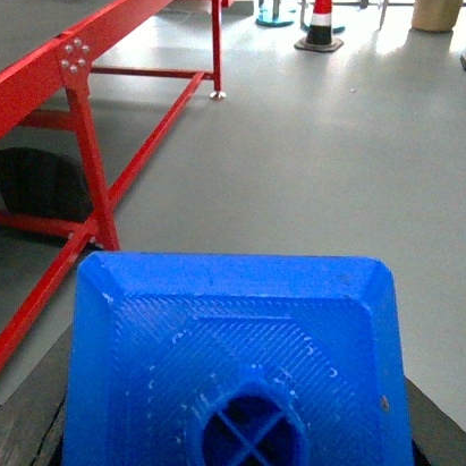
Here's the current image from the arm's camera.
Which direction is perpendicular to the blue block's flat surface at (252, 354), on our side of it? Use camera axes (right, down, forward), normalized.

x=0.10, y=-0.05, z=-0.99

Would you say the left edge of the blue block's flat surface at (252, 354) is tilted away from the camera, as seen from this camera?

No

